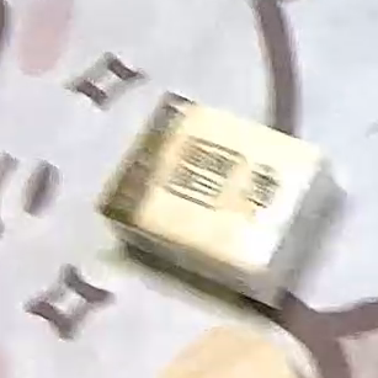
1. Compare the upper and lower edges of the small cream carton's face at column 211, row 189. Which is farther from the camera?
Upper.
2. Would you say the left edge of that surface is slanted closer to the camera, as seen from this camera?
No.
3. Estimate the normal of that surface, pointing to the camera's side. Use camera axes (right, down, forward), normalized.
(-0.36, -0.51, -0.78)
